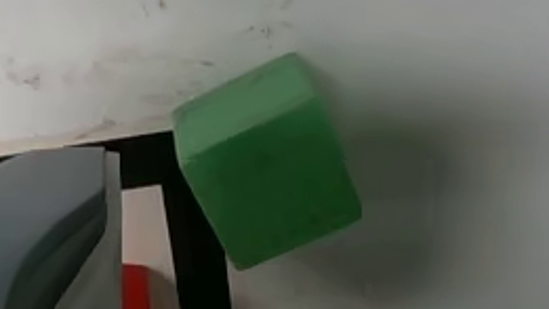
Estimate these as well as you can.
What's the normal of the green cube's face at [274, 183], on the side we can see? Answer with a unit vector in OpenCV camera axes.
(0.16, 0.42, -0.89)

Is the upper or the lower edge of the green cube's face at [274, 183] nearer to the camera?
the upper edge

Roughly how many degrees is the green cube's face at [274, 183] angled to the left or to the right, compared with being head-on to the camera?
10° to the right

